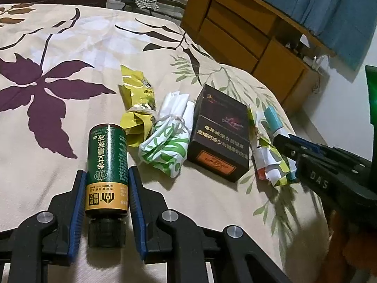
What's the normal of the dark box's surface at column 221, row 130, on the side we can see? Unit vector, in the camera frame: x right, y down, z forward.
(0.43, -0.59, -0.68)
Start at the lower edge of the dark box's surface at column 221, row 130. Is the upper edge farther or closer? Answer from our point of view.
farther
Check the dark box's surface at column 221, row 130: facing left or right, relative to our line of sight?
right
